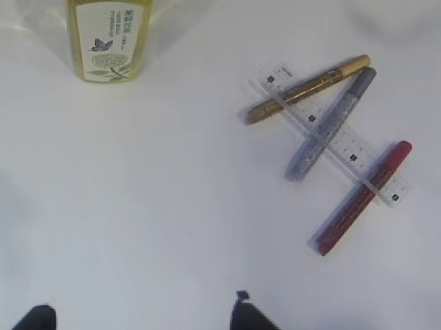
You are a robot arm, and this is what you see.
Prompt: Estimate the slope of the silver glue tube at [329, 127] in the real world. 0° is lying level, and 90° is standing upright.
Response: 3°

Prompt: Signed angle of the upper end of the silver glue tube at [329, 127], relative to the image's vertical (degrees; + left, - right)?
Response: -36

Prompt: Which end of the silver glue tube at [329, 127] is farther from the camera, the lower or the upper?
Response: the upper end

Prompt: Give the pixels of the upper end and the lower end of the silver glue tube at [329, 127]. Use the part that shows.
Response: [372, 68] and [290, 180]

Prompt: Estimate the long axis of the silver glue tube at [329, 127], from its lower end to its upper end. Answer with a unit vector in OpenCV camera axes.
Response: x=0.57, y=-0.77, z=0.29

